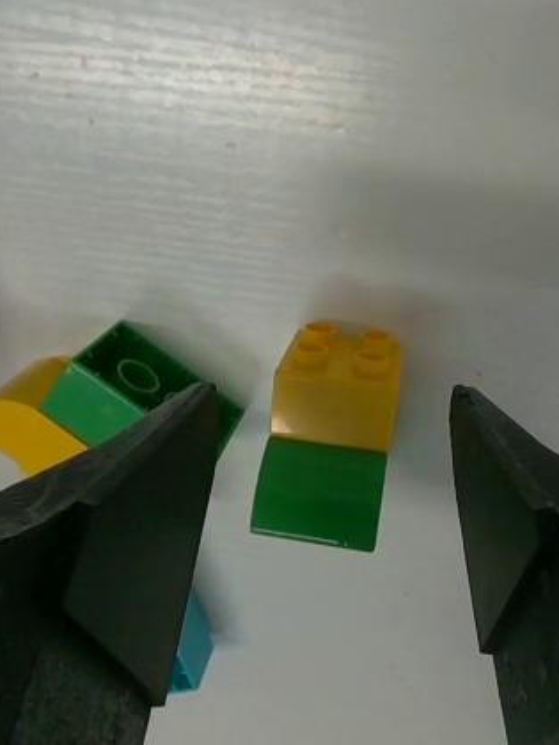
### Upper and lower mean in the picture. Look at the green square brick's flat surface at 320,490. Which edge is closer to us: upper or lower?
lower

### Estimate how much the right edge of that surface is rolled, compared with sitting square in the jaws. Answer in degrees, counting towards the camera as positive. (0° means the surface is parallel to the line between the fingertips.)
-4

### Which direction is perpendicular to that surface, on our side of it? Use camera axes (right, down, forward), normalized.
x=-0.03, y=-0.41, z=-0.91

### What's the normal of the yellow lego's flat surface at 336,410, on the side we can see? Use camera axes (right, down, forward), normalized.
x=-0.18, y=0.33, z=-0.93

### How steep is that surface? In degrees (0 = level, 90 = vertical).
4 degrees

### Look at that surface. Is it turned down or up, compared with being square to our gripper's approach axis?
up

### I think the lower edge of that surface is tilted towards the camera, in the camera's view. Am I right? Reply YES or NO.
NO

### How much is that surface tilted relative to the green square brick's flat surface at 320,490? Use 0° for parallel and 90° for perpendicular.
45 degrees

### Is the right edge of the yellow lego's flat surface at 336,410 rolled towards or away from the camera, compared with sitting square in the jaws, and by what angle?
4 degrees towards

